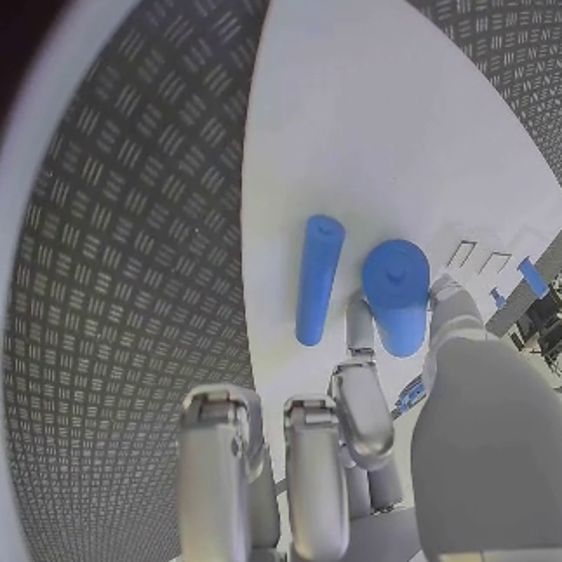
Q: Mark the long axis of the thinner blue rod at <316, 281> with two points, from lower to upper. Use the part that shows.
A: <308, 345> and <327, 216>
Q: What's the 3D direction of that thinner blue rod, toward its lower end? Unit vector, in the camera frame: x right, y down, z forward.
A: (-0.03, 0.79, 0.62)
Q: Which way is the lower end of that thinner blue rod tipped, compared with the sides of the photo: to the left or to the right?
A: left
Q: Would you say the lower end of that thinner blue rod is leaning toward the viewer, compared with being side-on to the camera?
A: no
